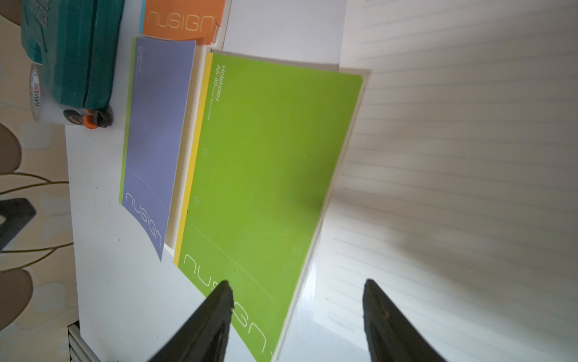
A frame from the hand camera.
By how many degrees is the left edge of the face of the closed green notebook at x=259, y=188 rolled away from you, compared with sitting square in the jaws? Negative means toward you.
29
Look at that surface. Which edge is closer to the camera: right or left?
The right edge.
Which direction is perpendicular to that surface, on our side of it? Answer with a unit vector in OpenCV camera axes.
[-0.49, 0.06, -0.87]
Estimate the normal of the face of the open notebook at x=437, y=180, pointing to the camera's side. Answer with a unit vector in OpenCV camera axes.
[-0.49, 0.06, -0.87]
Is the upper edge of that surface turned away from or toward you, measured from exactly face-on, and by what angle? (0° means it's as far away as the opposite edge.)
Toward me by 3 degrees.
